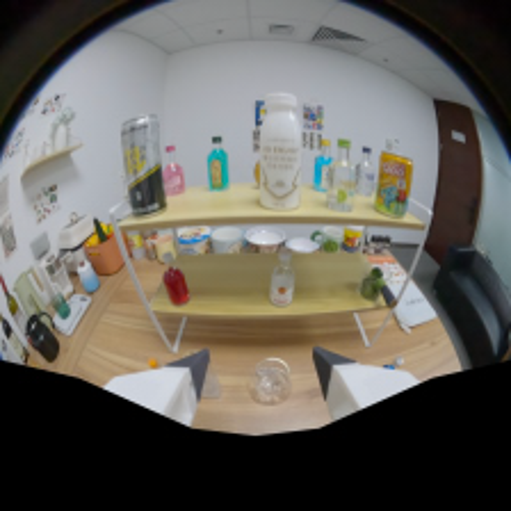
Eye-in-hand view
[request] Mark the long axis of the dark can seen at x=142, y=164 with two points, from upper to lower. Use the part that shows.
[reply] x=139, y=117 and x=151, y=213
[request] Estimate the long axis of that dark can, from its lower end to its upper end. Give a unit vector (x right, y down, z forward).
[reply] (-0.03, -0.85, -0.52)
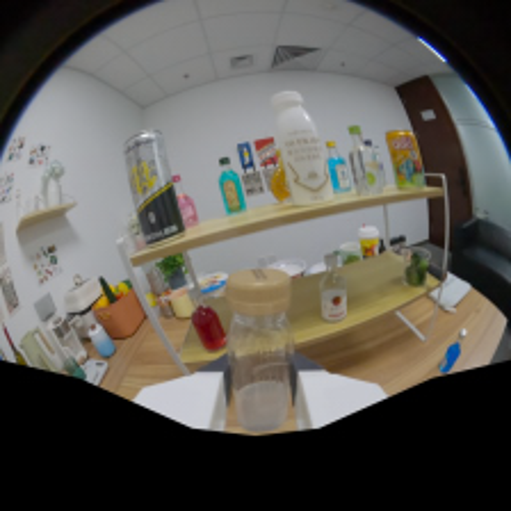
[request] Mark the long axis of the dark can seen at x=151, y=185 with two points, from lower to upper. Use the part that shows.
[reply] x=166, y=238 and x=141, y=132
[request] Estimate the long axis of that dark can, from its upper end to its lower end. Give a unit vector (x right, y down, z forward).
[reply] (0.23, 0.93, 0.30)
